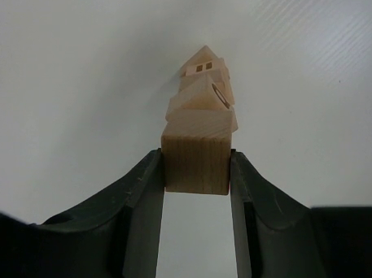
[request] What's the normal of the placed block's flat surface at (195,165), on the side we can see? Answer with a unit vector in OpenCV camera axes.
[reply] [-0.13, 0.41, -0.90]
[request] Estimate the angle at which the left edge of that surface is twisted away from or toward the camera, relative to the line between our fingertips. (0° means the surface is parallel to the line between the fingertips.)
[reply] 3° away
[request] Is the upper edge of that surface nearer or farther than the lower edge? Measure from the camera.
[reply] nearer
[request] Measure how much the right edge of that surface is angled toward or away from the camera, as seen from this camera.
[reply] 7° toward
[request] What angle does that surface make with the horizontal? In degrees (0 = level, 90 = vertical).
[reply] 6°
